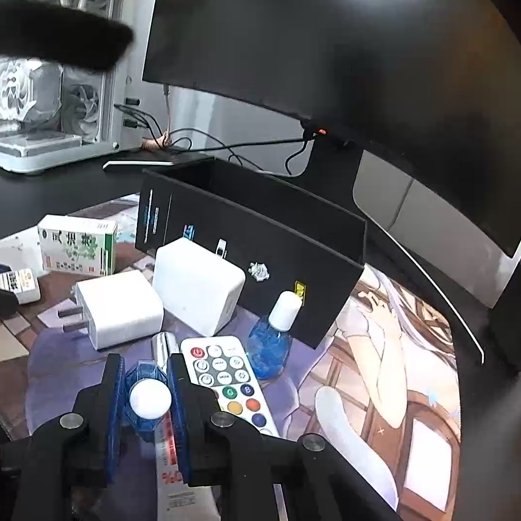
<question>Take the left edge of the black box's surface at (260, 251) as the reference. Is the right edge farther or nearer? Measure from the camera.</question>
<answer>Nearer</answer>
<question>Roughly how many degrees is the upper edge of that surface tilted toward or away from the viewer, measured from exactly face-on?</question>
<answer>Toward the viewer by 20°</answer>
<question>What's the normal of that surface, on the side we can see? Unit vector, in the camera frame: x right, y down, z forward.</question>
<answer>(-0.36, 0.34, -0.87)</answer>
